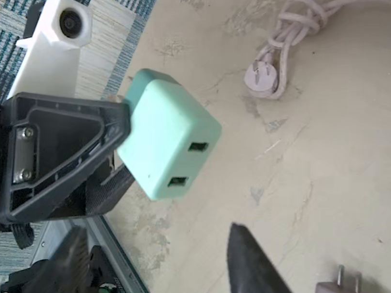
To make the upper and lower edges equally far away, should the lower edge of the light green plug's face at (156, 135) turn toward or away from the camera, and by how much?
turn it 2 degrees away from the camera
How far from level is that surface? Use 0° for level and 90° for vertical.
15 degrees
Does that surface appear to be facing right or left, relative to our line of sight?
left
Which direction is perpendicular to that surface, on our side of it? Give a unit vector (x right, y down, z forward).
[-0.60, 0.00, -0.80]
